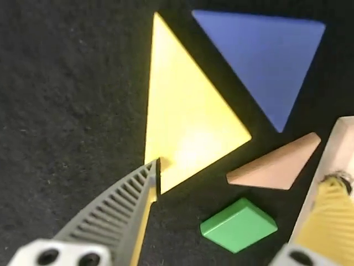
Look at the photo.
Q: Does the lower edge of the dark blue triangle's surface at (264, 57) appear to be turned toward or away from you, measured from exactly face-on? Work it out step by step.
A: Normal (right, down, forward): x=0.04, y=0.57, z=-0.82
Result: away
